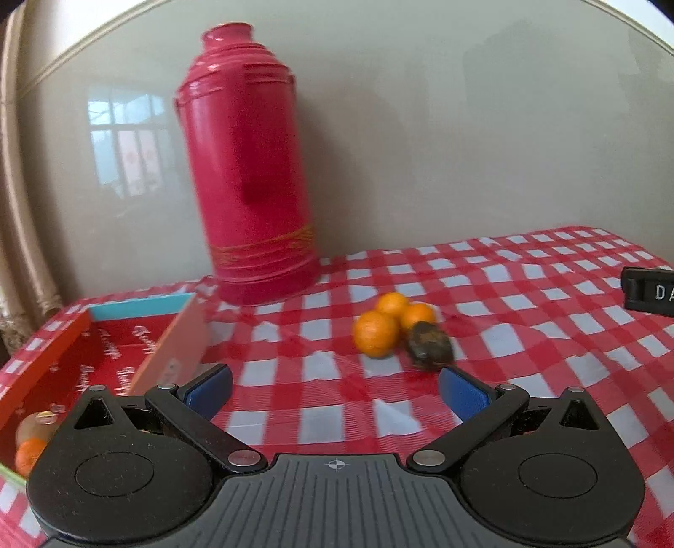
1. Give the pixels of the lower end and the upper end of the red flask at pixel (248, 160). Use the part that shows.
(275, 300) and (232, 23)
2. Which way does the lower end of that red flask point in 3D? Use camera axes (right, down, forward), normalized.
[0.10, 0.90, 0.41]
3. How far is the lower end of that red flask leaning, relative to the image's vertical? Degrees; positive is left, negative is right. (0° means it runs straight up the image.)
-9
